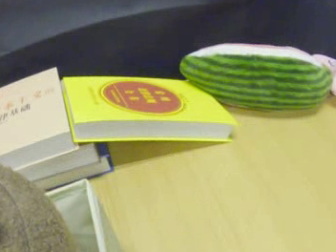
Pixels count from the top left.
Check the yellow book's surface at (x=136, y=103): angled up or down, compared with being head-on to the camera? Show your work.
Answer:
Normal (right, down, forward): x=0.22, y=-0.84, z=-0.50
Result: Up.
